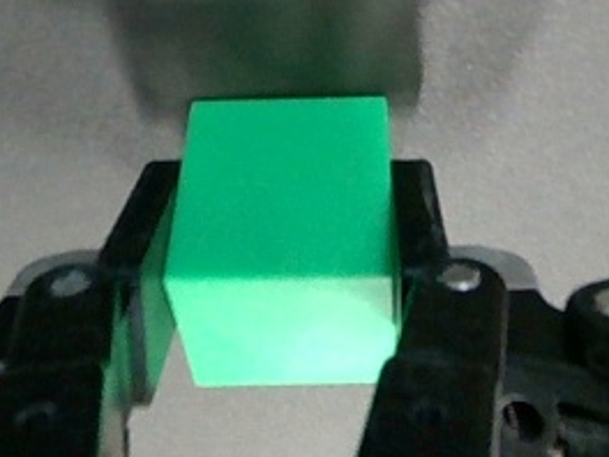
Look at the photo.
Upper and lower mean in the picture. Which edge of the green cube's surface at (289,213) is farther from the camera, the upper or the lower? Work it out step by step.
Normal (right, down, forward): (-0.06, -0.53, -0.85)
Result: upper
